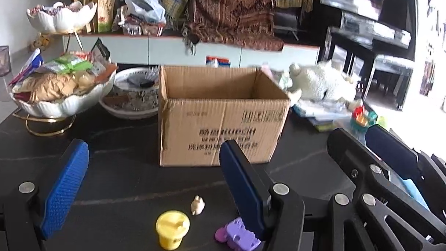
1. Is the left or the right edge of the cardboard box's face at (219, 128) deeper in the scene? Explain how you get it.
Normal (right, down, forward): [0.21, 0.61, -0.76]
Result: right
